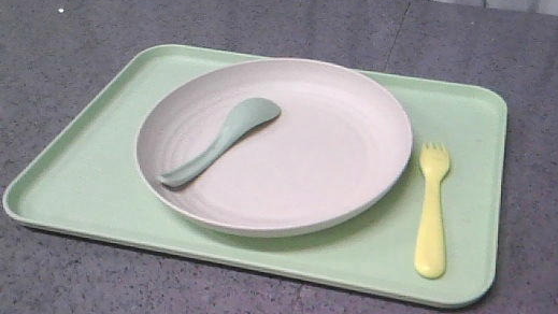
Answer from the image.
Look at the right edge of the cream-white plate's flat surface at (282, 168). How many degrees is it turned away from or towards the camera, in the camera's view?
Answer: Towards by 5°.
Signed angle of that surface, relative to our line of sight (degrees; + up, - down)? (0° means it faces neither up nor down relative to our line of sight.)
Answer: 49
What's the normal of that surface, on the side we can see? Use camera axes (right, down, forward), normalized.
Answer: [-0.06, -0.76, -0.64]
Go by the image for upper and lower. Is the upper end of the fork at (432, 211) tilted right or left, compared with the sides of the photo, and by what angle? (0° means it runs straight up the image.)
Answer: Right by 3°.
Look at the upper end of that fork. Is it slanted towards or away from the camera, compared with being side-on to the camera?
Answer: Away.
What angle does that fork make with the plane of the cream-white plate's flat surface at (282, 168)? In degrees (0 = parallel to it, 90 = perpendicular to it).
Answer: 1°.
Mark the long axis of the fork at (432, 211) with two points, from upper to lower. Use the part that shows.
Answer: (435, 143) and (428, 278)
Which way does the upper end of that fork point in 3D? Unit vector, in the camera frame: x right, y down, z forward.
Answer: [0.23, -0.63, 0.74]
